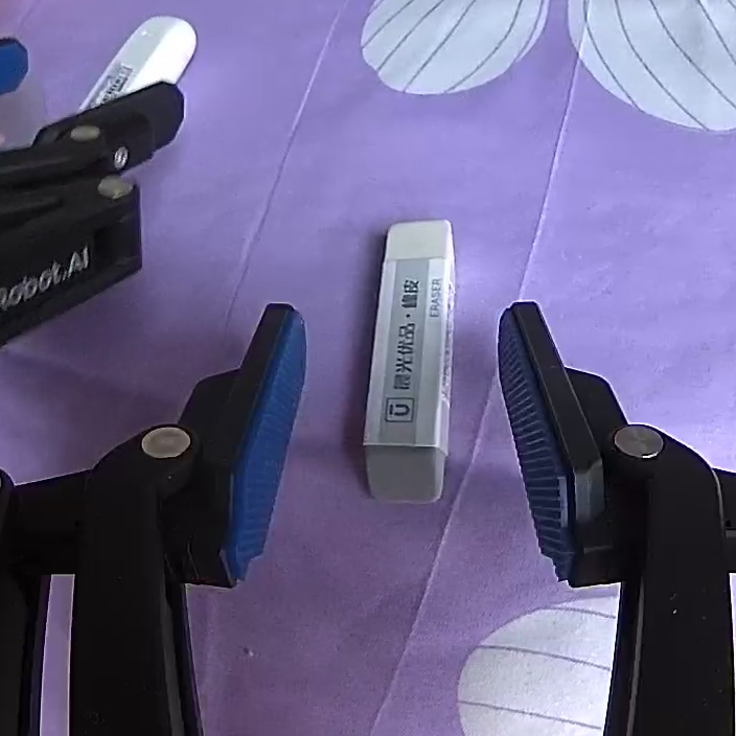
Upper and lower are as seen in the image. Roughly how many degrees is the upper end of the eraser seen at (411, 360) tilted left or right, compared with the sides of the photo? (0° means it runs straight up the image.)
Right by 4°.

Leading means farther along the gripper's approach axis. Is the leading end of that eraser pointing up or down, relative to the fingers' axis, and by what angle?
Up by 39°.

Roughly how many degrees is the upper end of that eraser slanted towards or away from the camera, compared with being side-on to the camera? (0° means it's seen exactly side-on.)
Away from the camera by 19°.

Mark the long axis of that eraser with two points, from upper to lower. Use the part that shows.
(421, 219) and (400, 500)

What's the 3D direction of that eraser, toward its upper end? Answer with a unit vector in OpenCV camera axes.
x=0.10, y=-0.95, z=0.29

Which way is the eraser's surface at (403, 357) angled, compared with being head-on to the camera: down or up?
Up.

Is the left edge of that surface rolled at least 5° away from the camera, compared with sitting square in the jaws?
Yes.

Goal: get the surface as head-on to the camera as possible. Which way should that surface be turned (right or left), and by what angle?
Turn it right by 17°.

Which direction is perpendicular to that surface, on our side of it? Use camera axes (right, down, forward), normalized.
x=-0.32, y=-0.33, z=-0.89

